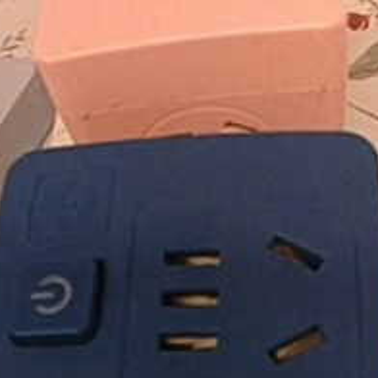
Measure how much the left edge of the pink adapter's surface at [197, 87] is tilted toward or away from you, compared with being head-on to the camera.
3 degrees toward me
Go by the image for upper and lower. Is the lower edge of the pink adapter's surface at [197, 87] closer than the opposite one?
no
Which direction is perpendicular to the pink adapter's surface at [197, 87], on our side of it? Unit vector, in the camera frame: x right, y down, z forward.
(0.03, 0.73, -0.68)
